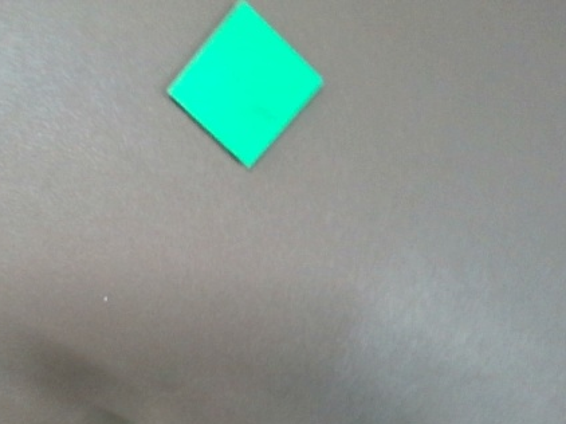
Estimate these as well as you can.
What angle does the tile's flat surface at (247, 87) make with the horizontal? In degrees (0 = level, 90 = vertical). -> 2 degrees.
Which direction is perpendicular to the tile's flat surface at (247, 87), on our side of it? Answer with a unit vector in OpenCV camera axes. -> [0.27, 0.00, -0.96]
